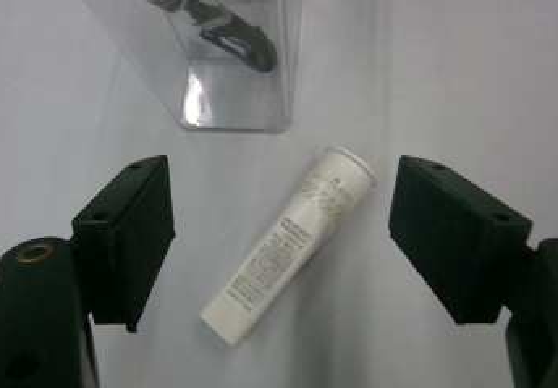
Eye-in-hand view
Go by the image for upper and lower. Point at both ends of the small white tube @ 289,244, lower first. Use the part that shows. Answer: 216,334 and 358,157
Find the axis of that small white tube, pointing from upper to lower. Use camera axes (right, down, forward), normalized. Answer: (-0.63, 0.77, -0.13)
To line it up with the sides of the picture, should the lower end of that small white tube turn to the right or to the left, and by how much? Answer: turn it right by 39°
